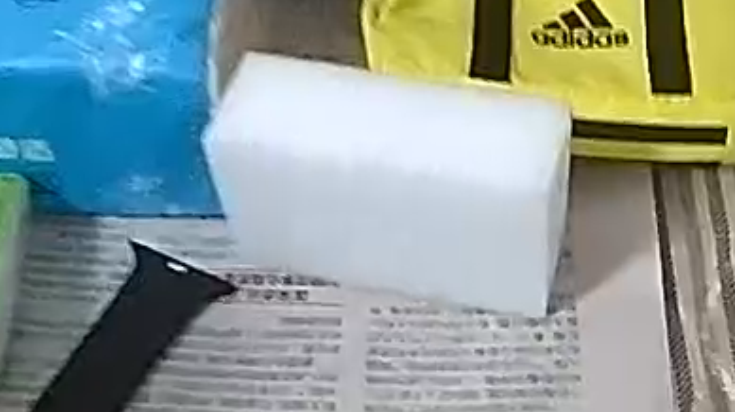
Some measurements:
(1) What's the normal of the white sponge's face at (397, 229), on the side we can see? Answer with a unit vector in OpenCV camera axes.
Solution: (-0.27, 0.73, -0.62)
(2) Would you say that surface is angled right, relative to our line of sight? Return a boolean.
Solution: false
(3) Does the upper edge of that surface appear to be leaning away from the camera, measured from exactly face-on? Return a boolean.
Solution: false
